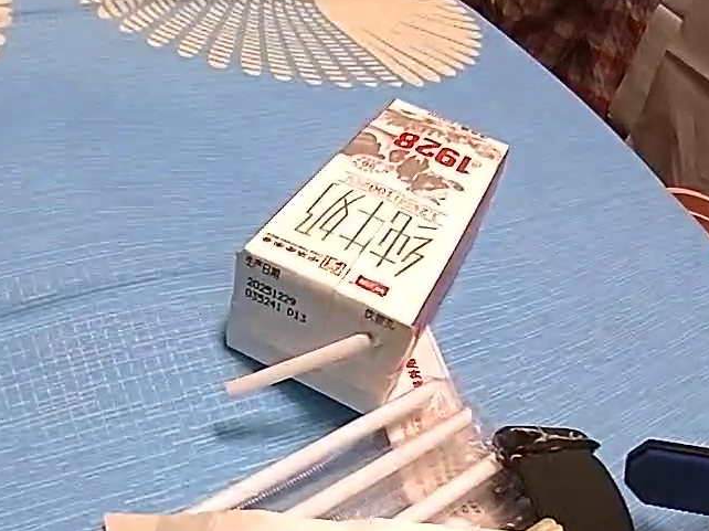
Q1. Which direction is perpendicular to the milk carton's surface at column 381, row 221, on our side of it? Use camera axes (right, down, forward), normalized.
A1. x=0.24, y=-0.74, z=-0.63

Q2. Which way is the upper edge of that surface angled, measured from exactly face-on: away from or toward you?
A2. Away.

